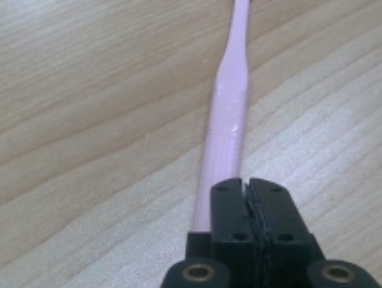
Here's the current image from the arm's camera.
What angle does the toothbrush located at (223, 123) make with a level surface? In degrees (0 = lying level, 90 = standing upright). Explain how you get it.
Ends: lower (203, 232); upper (246, 0)
Axis, upper to lower (right, down, forward): (-0.19, 0.82, -0.54)
Up: (0.00, -0.53, -0.85)
Result: 1 degree.
